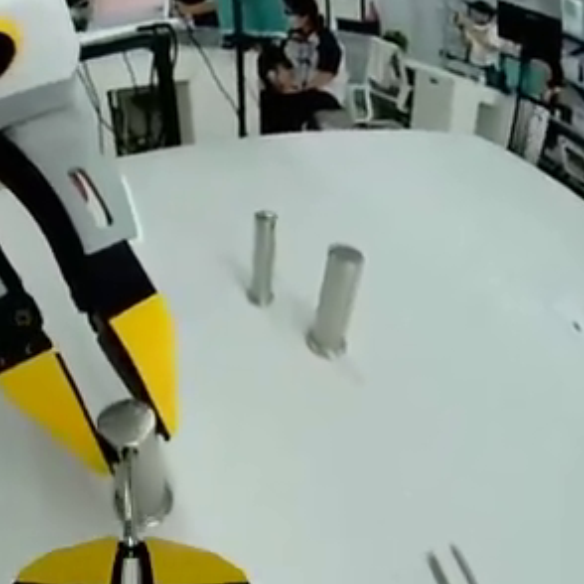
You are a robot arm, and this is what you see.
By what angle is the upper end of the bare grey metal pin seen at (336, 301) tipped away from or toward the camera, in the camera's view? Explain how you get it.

Ends: upper (348, 246); lower (321, 356)
Axis, lower to upper (right, down, forward): [0.15, -0.81, -0.57]
Result: toward by 35°

